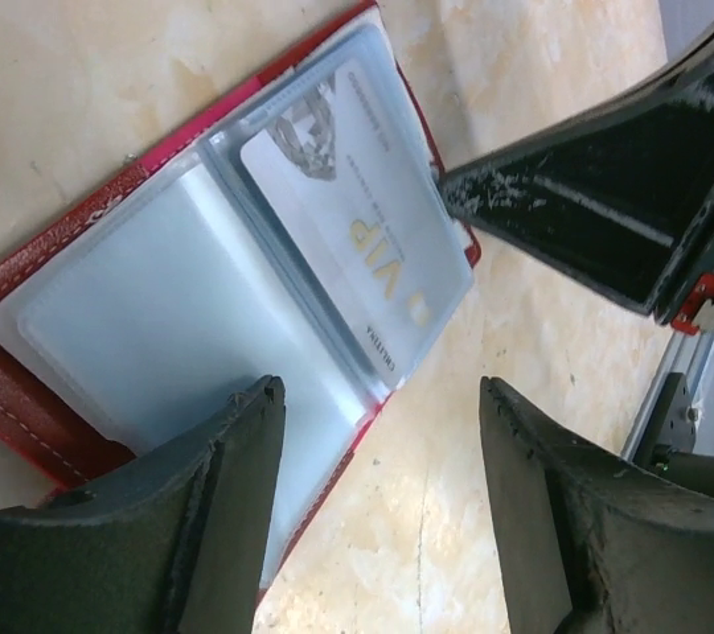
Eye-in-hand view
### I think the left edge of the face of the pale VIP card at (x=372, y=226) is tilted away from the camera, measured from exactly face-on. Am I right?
no

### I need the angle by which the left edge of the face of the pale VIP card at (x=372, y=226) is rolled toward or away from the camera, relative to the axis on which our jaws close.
48 degrees toward

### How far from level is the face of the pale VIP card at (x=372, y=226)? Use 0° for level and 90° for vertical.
0 degrees

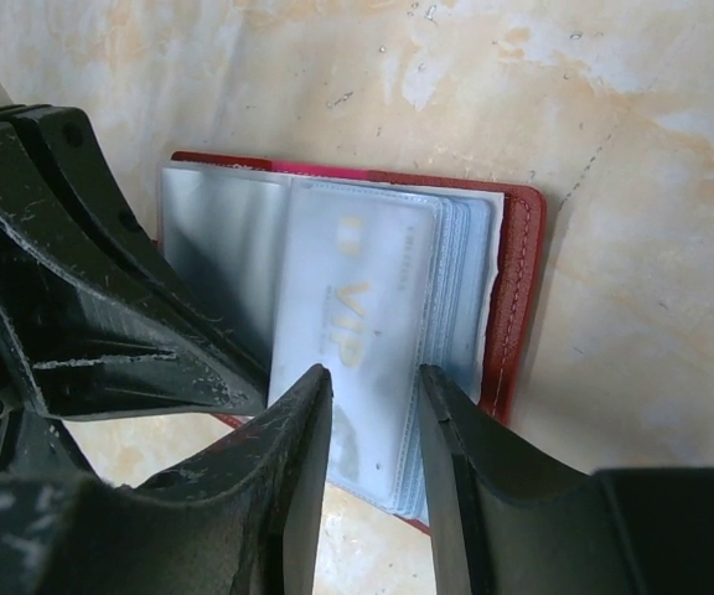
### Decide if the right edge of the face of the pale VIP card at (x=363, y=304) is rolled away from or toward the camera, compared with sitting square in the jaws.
toward

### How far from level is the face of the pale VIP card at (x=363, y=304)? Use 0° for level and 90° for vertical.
4 degrees

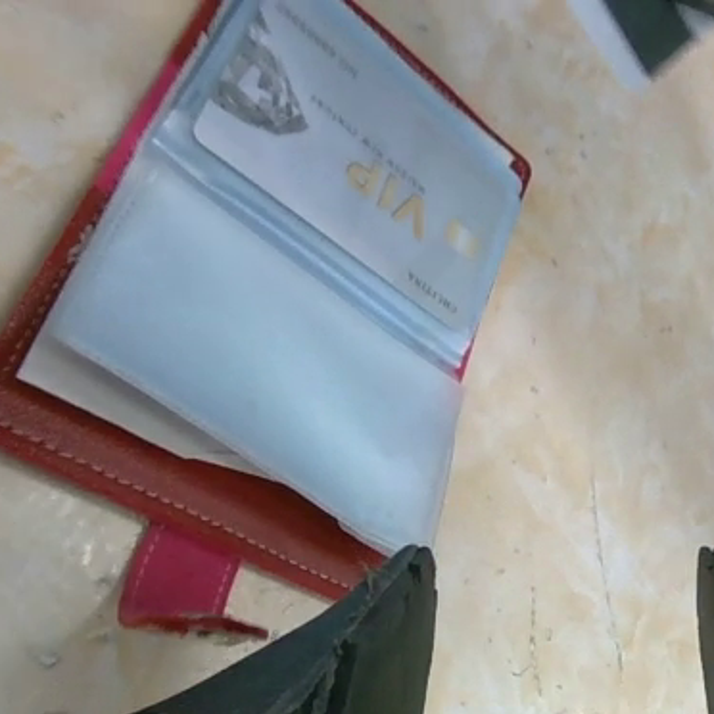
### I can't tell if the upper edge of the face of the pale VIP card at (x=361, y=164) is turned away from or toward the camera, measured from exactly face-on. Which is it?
away

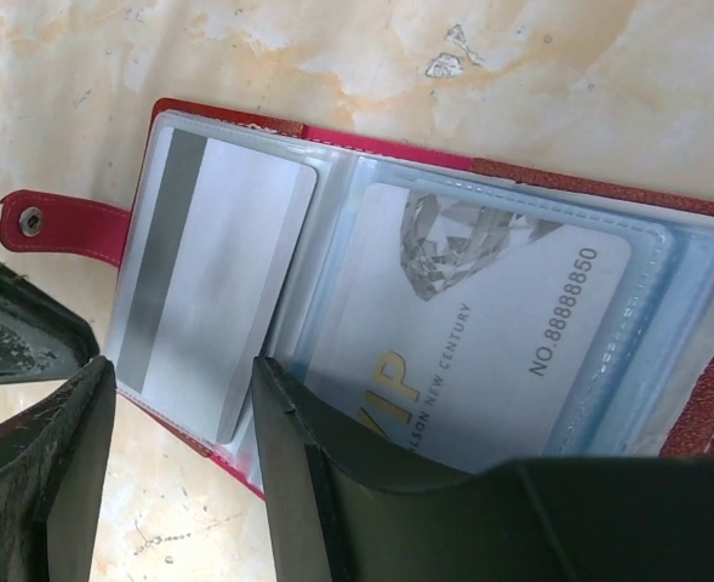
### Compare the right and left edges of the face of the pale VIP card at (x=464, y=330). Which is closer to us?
right

